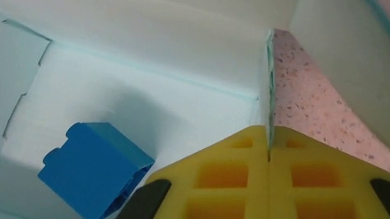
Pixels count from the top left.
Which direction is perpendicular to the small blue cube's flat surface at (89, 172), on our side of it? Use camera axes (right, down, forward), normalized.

x=-0.18, y=-0.01, z=-0.98

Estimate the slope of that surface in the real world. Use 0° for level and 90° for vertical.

3°

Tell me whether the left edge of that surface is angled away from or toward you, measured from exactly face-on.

away from me

